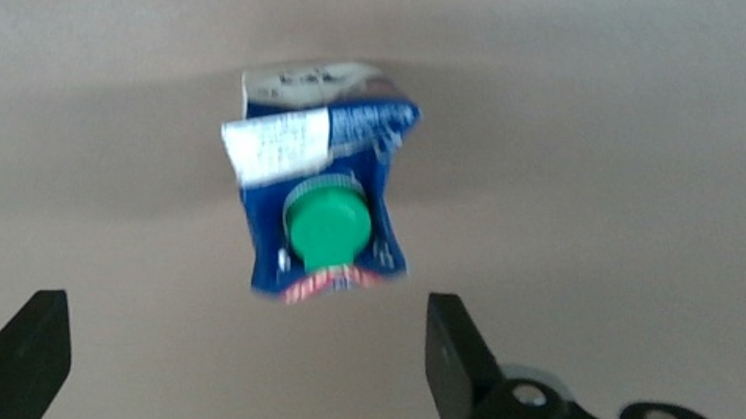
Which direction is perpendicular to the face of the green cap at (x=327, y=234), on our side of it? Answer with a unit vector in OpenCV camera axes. (0.20, 0.57, -0.79)
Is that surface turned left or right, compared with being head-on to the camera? Right
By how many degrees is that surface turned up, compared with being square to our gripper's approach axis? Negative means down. -20
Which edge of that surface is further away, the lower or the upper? Lower
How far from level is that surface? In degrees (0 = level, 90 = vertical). 18°
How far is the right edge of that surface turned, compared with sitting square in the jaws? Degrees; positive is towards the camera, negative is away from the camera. -4
